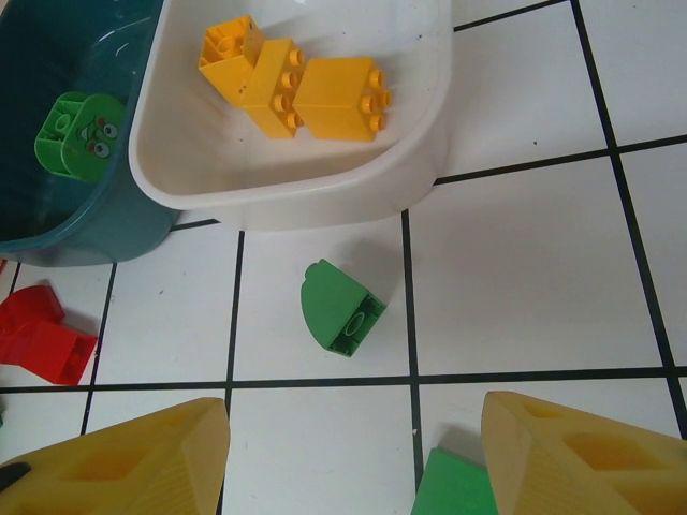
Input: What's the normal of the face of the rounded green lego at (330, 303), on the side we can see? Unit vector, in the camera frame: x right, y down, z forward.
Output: (-0.34, -0.33, -0.88)
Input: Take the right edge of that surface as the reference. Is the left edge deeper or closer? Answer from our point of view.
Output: deeper
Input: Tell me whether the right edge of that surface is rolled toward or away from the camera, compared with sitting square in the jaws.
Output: toward
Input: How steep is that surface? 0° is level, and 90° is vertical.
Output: 1°
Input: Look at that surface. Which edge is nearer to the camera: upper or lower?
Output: lower
